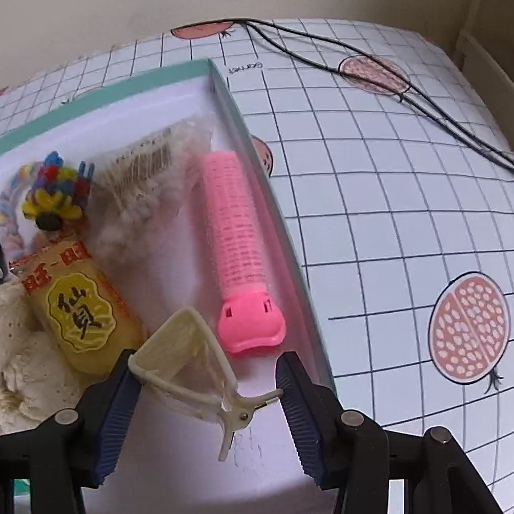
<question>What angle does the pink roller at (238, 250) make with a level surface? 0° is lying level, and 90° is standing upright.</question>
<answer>3°</answer>
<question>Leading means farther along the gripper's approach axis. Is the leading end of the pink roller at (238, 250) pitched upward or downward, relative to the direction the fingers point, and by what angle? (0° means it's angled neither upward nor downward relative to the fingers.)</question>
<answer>52° upward</answer>
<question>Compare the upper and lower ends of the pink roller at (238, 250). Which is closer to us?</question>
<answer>the lower end</answer>
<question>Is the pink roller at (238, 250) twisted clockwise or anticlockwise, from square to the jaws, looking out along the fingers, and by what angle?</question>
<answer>8° anticlockwise</answer>
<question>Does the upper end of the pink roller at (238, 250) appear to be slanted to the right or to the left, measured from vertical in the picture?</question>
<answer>to the left</answer>
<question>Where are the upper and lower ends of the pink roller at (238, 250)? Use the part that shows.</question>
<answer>(219, 151) and (255, 350)</answer>
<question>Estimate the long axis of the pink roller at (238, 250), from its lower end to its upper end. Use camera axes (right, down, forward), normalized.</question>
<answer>(-0.18, -0.89, 0.41)</answer>
